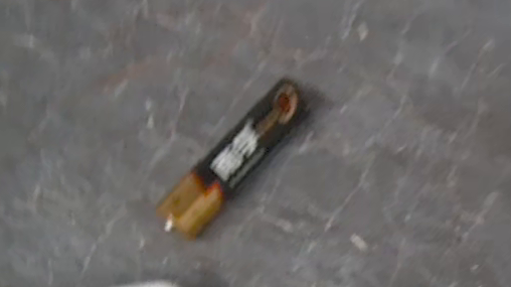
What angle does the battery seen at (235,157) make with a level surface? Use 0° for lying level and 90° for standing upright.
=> 2°
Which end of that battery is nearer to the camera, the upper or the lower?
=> the lower end
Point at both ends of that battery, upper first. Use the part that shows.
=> (298,86) and (169,230)
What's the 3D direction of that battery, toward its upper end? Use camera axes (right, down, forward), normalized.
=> x=0.66, y=-0.71, z=0.24
